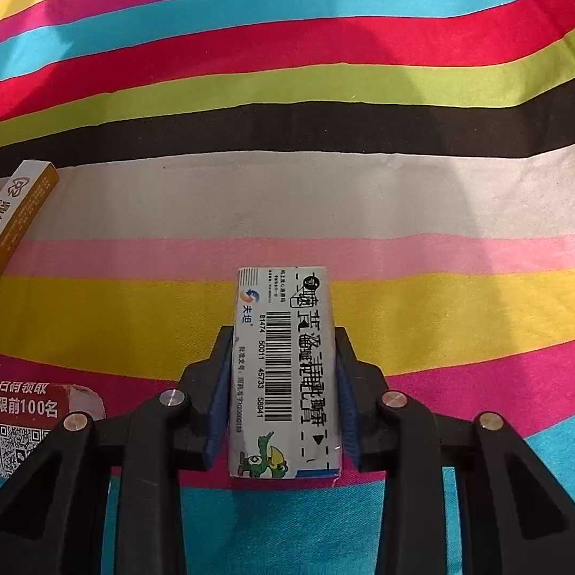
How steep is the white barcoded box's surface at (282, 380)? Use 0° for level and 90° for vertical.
5°.
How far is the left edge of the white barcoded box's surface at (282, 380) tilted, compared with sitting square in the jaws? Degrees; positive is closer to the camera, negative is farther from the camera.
-3
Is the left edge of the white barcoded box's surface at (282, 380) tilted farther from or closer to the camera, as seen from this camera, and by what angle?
Farther by 2°.
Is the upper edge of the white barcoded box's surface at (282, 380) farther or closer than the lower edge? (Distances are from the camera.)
Farther.
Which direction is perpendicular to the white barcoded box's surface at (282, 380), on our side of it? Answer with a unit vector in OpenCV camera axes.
(-0.02, -0.49, -0.87)
